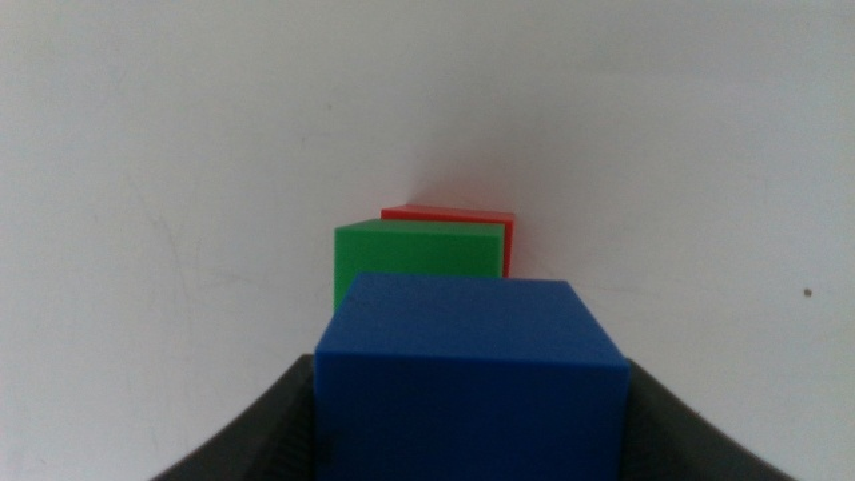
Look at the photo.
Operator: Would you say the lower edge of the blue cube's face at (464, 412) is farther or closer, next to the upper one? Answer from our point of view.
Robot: Farther
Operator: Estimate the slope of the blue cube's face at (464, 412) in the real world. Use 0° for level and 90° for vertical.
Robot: 8°
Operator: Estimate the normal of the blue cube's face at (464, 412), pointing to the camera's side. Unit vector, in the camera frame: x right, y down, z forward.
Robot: (0.02, 0.13, -0.99)
